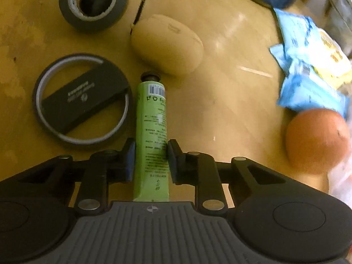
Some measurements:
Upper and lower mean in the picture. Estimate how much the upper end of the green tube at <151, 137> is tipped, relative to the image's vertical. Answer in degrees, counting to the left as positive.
1
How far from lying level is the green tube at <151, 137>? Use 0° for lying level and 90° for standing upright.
12 degrees
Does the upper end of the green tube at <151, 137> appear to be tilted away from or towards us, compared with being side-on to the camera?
away
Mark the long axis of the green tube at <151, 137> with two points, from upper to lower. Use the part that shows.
<150, 72> and <152, 201>
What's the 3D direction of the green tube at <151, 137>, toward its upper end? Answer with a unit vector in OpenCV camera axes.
(-0.08, -0.88, 0.48)
